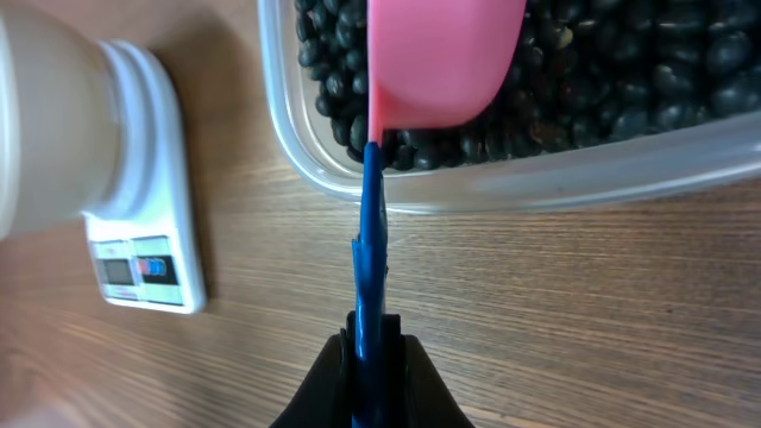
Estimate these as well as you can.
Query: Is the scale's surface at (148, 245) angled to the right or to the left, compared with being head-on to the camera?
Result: to the left
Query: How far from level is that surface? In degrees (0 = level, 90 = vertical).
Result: 6 degrees
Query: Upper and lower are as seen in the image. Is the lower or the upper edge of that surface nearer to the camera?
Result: the upper edge
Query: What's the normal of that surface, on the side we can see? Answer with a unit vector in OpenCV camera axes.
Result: (-0.53, 0.18, -0.83)
